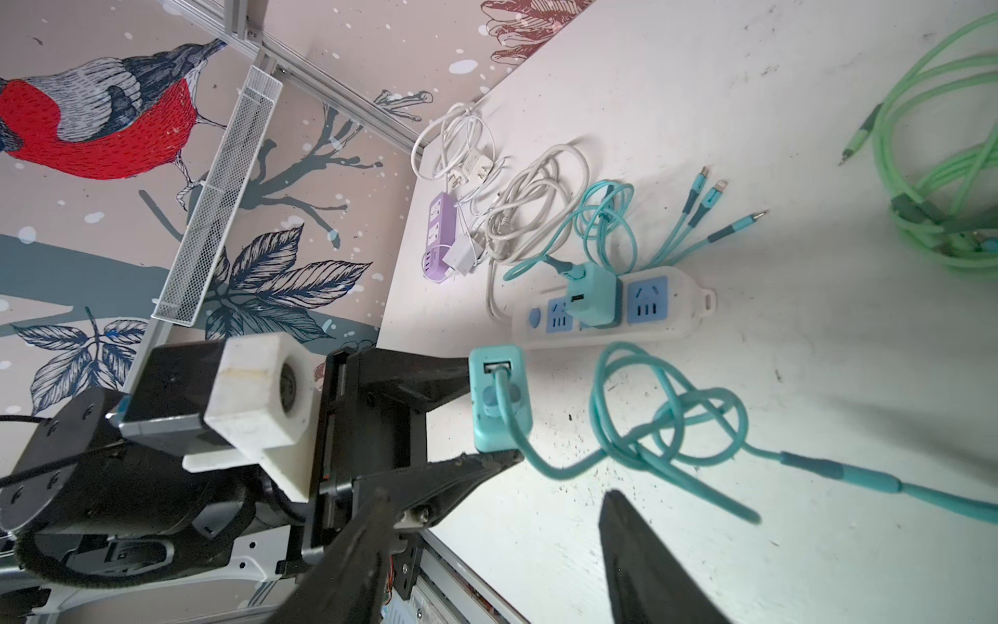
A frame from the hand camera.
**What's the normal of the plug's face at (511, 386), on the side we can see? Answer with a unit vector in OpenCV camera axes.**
(-0.02, -0.45, -0.89)

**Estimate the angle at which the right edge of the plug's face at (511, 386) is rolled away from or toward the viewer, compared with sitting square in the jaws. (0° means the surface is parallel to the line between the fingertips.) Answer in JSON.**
{"direction": "toward", "degrees": 2}

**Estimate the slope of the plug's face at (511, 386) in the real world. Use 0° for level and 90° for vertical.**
48°

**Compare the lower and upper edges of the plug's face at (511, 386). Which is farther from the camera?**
Upper

